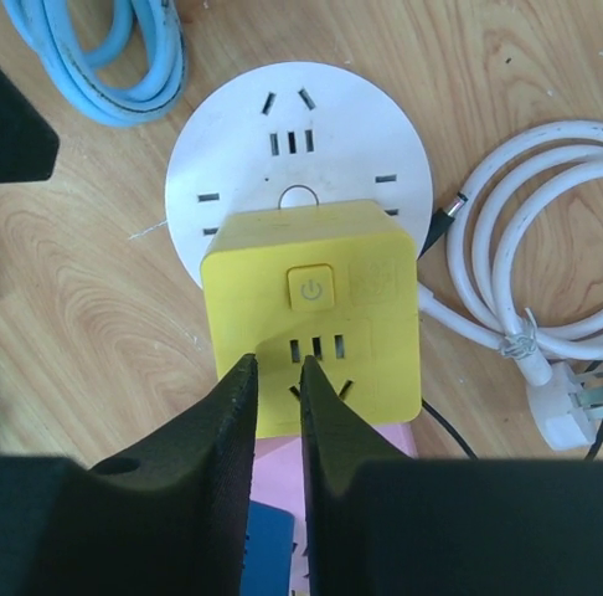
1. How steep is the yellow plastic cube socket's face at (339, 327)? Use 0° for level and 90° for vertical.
1 deg.
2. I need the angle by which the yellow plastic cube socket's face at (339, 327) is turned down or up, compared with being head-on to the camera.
20 deg down.
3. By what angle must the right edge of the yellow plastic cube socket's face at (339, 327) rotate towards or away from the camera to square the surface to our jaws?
Turn it 1 deg towards the camera.
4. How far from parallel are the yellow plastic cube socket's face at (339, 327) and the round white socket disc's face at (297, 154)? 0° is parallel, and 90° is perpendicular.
1 deg.
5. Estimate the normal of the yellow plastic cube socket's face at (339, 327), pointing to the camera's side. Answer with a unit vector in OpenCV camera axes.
x=0.01, y=0.29, z=-0.96
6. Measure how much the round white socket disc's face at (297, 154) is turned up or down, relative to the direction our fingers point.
33 deg up.
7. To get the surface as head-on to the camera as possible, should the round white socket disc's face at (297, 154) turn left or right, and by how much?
Turn it 1 deg right.
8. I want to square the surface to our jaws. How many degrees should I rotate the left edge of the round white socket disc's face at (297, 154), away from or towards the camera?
0 deg.
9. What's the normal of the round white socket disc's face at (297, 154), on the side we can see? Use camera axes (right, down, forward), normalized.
x=0.00, y=0.29, z=-0.96
